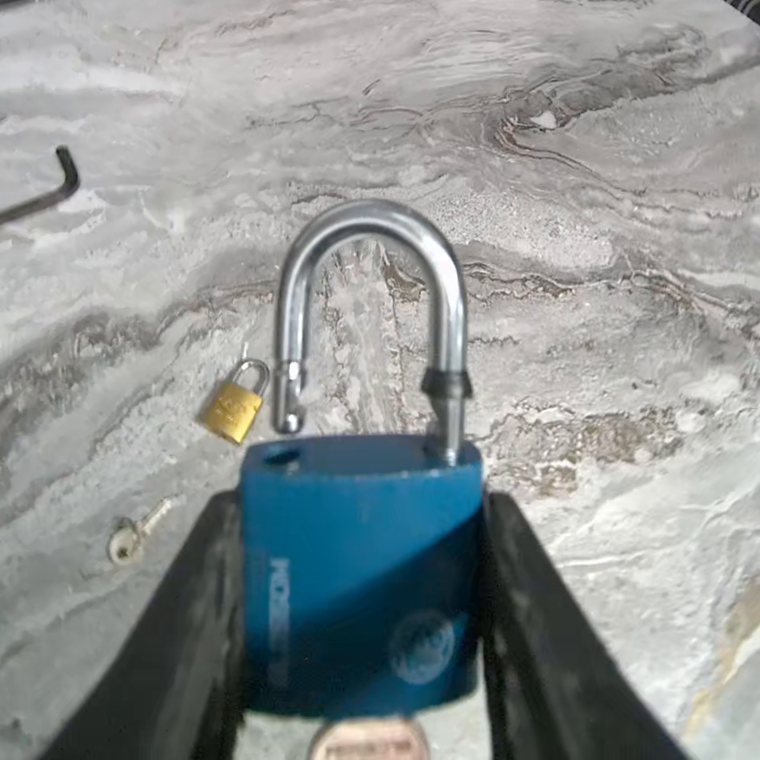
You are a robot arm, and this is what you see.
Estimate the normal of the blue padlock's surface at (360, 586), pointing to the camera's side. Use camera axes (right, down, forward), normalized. (0.07, 0.21, -0.98)
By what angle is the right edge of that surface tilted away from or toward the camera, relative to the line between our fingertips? 3° away
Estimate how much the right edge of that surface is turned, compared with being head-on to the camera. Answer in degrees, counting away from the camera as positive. 3
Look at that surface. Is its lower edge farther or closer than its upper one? farther
